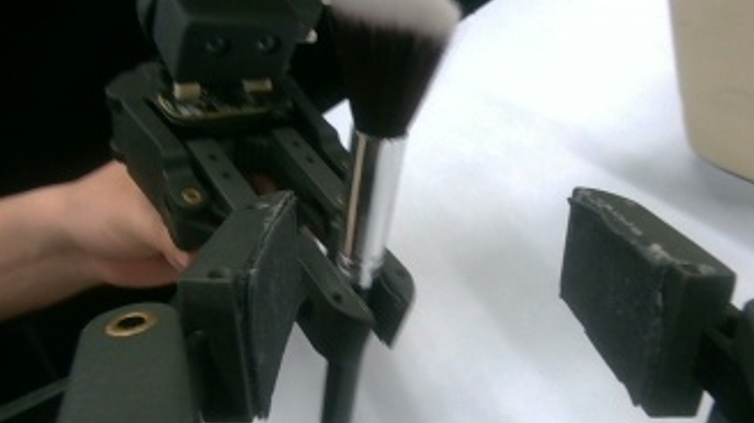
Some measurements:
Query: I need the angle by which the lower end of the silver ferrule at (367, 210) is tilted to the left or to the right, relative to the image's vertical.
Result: To the left by 7°
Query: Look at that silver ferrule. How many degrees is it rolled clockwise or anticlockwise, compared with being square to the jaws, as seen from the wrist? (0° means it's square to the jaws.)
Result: Clockwise by 8°
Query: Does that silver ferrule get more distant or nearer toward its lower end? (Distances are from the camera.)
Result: More distant
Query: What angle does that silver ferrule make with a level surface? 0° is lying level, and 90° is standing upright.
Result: 54°
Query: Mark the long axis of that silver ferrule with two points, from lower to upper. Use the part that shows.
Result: (357, 287) and (377, 133)
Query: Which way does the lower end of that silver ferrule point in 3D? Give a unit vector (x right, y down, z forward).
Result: (-0.12, 0.87, 0.48)
